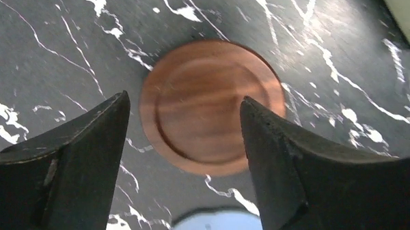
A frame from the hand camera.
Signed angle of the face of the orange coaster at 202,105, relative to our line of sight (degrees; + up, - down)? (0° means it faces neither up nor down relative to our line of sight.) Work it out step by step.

Normal (right, down, forward): x=-0.03, y=0.40, z=-0.92
Result: -21

